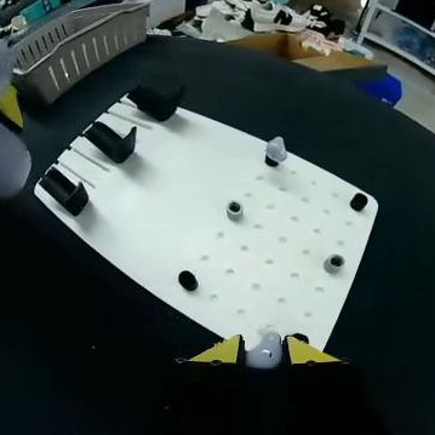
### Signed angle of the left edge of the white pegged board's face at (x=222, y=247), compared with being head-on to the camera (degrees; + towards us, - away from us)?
-3

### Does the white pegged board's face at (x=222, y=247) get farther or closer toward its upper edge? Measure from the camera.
Farther

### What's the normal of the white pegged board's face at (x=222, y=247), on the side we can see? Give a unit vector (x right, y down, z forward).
(-0.06, -0.46, -0.89)

